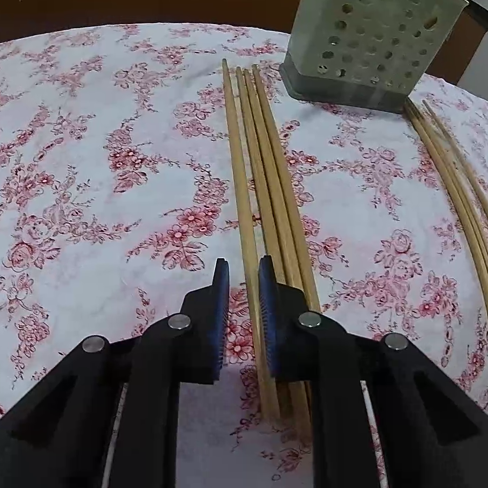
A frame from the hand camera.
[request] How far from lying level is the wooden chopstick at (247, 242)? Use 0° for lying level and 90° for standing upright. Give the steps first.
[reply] Ends: upper (225, 59); lower (269, 423)
Axis, lower to upper (right, down, forward): x=-0.10, y=-0.90, z=0.41
Up: x=0.16, y=-0.42, z=-0.89
Result: 0 degrees
